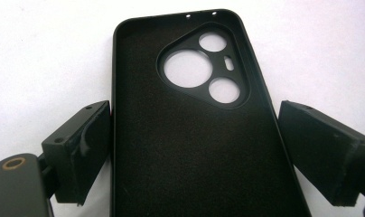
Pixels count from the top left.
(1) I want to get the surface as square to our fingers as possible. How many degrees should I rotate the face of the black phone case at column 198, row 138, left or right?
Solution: turn it right by 2 degrees
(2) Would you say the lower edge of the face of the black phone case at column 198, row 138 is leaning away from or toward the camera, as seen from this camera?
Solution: toward
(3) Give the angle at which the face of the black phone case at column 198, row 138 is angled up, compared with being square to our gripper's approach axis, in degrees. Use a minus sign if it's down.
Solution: 43
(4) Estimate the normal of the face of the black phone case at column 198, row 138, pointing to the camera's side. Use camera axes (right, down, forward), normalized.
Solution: x=0.02, y=-0.43, z=-0.90
